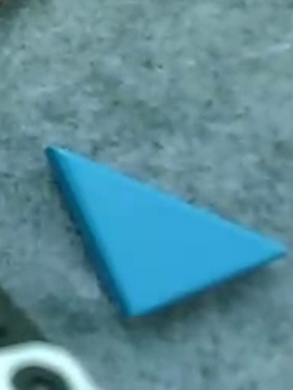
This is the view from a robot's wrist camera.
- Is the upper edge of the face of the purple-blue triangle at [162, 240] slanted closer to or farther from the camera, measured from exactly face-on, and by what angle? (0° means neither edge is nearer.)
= 2 deg farther
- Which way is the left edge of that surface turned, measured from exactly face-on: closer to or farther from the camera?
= Closer
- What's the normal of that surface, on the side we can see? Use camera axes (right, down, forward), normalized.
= [0.37, -0.09, -0.92]
